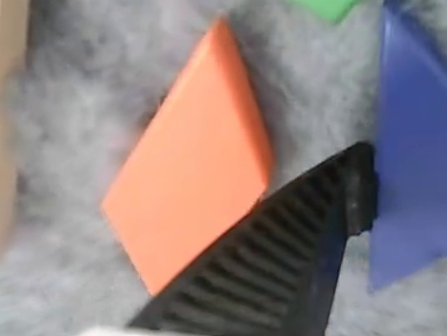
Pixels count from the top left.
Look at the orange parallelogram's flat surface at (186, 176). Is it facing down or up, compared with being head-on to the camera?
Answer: down
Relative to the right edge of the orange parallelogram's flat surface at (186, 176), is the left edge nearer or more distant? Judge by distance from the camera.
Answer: more distant
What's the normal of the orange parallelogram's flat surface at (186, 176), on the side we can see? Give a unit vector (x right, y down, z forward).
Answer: (-0.32, 0.61, -0.72)
